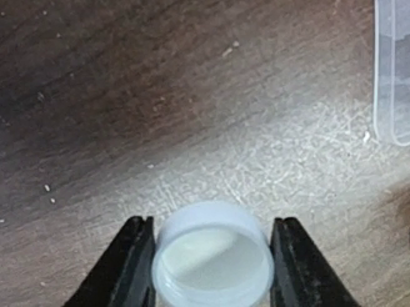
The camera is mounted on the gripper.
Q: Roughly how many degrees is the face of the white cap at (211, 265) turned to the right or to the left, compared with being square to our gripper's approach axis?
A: 1° to the right
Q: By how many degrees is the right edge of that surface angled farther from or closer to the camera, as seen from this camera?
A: 1° farther from the camera
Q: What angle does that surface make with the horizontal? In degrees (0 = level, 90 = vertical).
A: 8°
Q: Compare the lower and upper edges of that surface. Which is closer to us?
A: the upper edge
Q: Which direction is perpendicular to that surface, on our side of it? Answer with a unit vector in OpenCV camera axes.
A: x=0.00, y=0.21, z=-0.98
